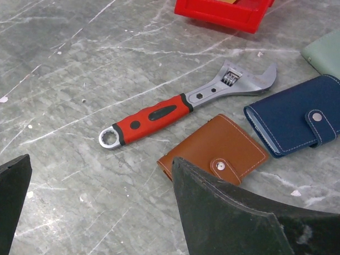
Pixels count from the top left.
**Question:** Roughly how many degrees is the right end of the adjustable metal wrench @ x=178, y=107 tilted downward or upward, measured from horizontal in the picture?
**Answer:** up by 26°

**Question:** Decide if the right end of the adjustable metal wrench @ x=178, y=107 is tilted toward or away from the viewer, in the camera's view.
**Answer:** away

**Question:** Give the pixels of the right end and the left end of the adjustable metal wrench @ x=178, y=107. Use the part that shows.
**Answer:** x=274, y=60 and x=100, y=144

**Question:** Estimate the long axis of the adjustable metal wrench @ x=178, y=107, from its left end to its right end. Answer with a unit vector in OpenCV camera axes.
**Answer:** x=0.88, y=-0.43, z=0.20

